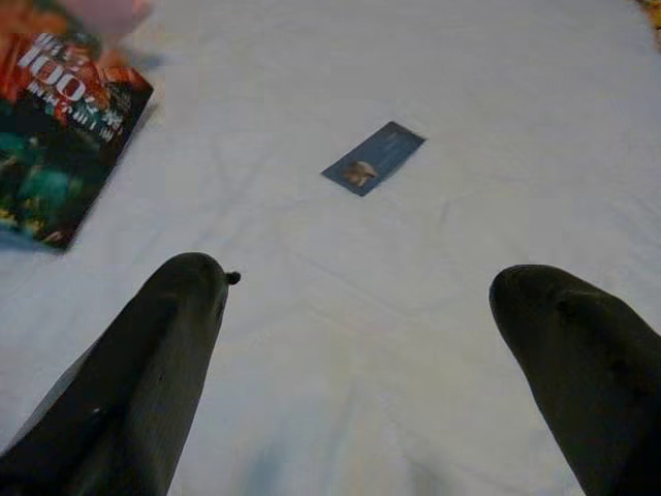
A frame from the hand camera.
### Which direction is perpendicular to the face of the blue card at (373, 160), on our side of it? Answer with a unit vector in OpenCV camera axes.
(0.10, -0.67, -0.74)

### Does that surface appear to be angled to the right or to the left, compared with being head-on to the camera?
right

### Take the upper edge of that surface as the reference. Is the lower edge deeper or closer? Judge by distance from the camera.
closer

